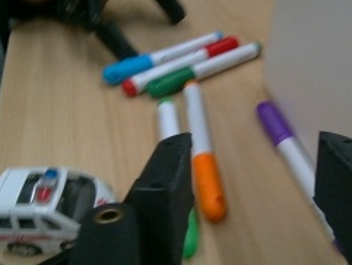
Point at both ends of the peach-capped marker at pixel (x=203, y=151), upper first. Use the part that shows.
(x=191, y=81) and (x=215, y=222)

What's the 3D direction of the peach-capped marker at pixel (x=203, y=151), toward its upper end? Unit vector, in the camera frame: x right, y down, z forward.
x=-0.07, y=-0.72, z=0.69

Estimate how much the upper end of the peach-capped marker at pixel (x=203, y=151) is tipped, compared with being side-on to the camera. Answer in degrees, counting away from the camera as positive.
42

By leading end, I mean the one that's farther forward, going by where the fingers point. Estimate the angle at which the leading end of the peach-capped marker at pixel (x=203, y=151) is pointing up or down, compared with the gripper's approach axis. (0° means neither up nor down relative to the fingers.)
29° up

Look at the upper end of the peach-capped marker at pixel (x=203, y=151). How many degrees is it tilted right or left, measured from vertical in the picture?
10° left

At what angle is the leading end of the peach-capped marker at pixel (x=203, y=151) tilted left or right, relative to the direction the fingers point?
12° left

